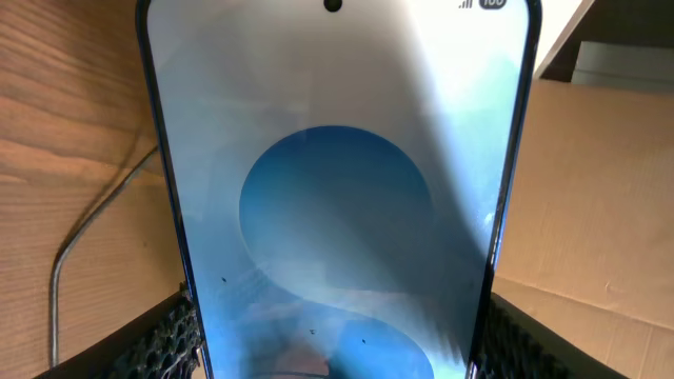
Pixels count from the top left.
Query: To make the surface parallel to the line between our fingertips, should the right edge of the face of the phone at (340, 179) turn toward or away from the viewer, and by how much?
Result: Turn it away from the viewer by 2°.
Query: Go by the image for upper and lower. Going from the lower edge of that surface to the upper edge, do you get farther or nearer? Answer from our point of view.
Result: Nearer.
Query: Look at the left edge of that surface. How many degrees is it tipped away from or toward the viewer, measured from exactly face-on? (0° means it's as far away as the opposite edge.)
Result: Away by 2°.
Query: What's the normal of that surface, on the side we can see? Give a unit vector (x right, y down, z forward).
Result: x=-0.05, y=0.35, z=-0.93
